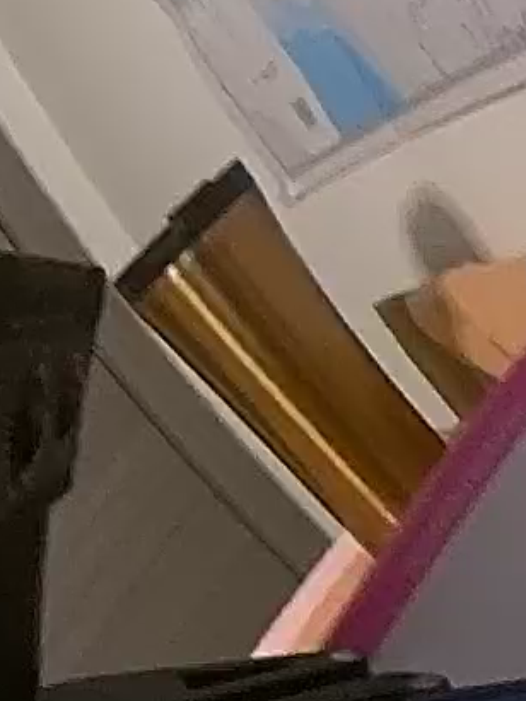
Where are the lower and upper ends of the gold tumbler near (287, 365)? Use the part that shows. (416, 508) and (168, 216)
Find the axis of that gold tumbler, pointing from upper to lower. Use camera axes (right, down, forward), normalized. x=0.67, y=0.71, z=0.22
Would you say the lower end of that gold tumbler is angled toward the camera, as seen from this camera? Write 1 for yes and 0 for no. 0
